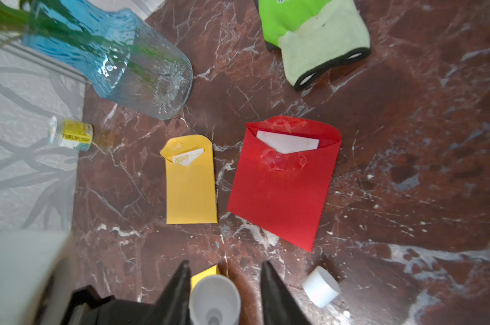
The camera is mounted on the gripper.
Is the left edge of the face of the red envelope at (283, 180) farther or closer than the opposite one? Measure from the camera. farther
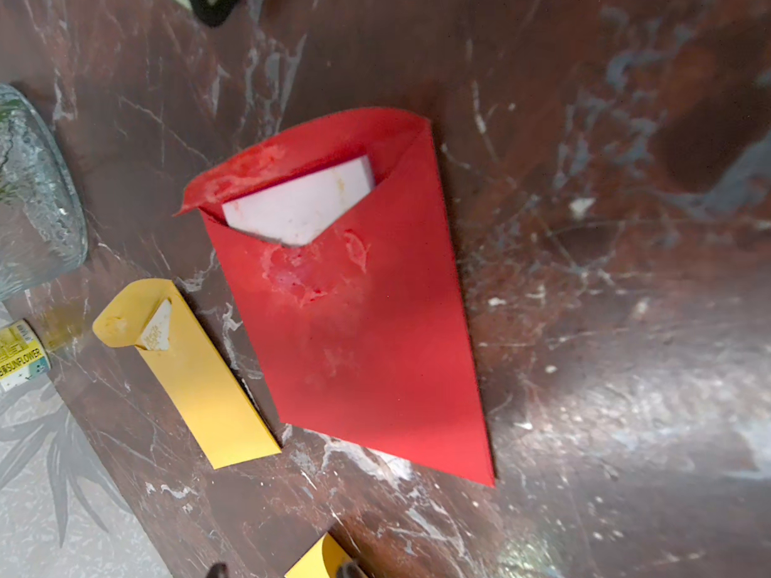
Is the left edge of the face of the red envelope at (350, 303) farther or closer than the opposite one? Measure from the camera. farther
